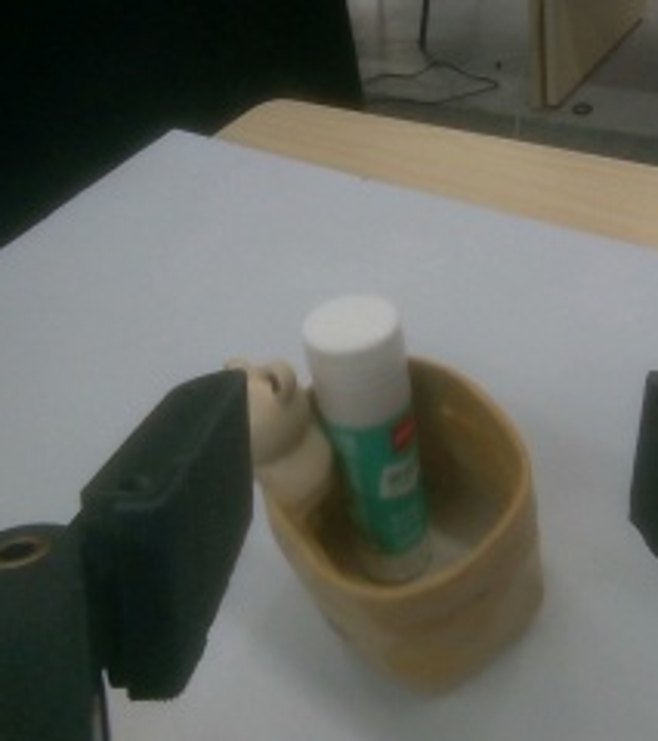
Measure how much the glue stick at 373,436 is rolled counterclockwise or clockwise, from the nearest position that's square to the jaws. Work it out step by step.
Ends: lower 404,580; upper 344,297
Axis, upper to lower (right, down, forward): [0.20, 0.81, 0.55]
Fingers: [0.07, -0.31, 0.95]
Result: counterclockwise by 10 degrees
